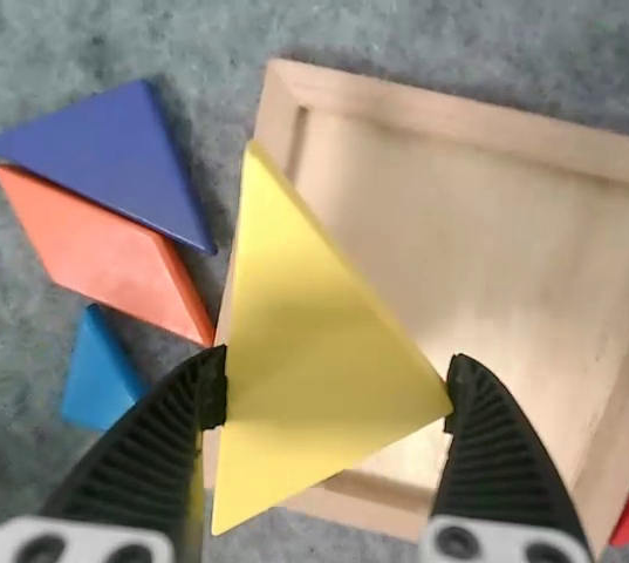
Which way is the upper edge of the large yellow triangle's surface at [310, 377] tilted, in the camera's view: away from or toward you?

toward

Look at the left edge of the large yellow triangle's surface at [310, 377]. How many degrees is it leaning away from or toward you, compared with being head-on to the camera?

away by 1 deg

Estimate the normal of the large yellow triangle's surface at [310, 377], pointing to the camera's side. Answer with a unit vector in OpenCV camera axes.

[-0.01, 0.43, -0.90]

